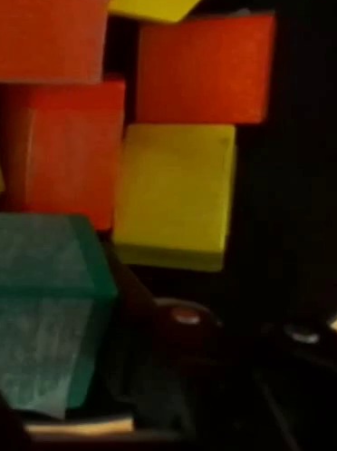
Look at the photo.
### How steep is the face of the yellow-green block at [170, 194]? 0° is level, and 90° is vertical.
24°

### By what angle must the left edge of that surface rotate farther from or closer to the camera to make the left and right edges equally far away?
turn it farther from the camera by 5°

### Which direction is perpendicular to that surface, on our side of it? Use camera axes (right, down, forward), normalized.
(0.09, 0.01, -1.00)

